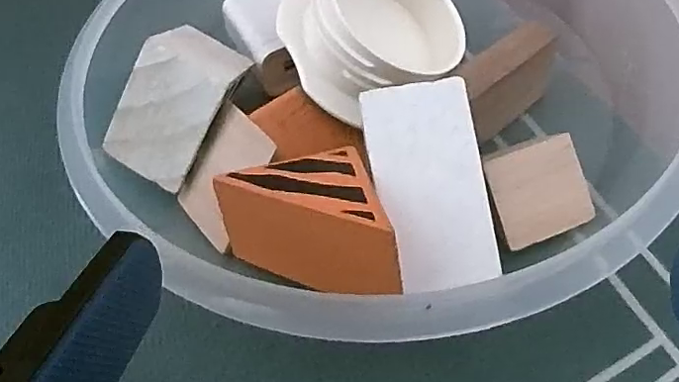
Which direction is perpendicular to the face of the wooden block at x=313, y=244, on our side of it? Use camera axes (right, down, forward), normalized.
x=-0.56, y=0.50, z=-0.66
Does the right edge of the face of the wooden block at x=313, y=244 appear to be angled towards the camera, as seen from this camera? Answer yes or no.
yes
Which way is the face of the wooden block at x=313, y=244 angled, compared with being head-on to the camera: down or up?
down
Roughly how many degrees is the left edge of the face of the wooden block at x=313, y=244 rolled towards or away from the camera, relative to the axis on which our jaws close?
away by 29°
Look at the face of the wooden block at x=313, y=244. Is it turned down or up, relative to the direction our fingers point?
down
